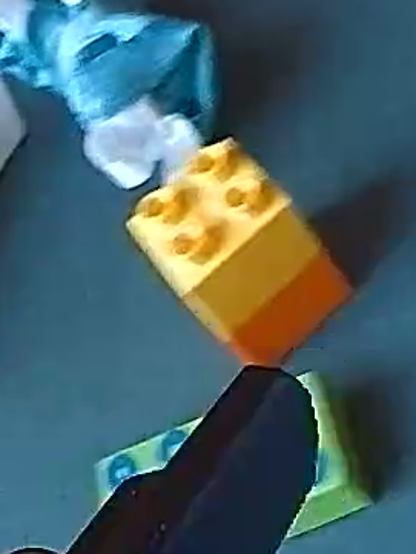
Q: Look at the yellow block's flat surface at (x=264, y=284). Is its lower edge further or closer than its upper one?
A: further
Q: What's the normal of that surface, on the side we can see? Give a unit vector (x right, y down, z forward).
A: (0.43, 0.54, -0.72)
